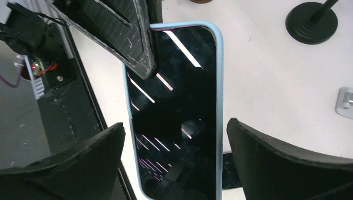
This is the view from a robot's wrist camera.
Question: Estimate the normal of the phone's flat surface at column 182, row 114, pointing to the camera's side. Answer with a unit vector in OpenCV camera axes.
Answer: [-0.32, 0.23, -0.92]

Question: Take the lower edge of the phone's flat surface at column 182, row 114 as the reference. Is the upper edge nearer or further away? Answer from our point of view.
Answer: nearer

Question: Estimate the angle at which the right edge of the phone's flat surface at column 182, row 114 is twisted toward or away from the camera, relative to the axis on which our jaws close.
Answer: toward by 18 degrees

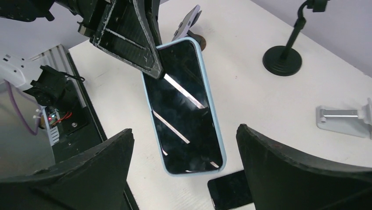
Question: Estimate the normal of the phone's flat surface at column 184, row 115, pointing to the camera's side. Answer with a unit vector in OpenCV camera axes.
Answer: [-0.32, 0.03, -0.95]

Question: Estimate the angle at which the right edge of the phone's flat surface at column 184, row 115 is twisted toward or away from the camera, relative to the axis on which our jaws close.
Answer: toward by 18 degrees

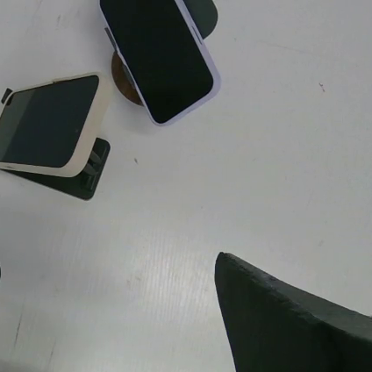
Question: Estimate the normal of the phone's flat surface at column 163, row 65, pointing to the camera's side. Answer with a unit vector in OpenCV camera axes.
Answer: [-0.48, 0.18, -0.86]

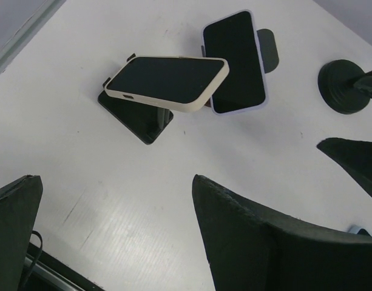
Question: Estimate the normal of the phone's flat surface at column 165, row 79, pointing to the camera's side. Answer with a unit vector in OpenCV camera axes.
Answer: [-0.29, -0.64, -0.71]

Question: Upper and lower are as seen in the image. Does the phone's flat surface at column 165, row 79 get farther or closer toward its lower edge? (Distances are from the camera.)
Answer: closer

